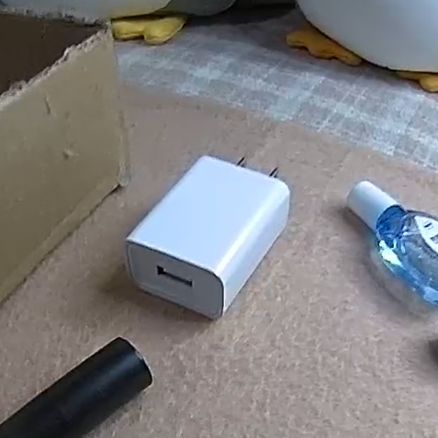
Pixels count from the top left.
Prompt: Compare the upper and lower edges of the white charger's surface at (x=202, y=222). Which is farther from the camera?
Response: Upper.

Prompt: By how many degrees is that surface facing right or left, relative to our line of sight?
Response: 1° left.

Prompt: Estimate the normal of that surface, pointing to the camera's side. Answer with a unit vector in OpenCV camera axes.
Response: x=0.01, y=-0.72, z=-0.70

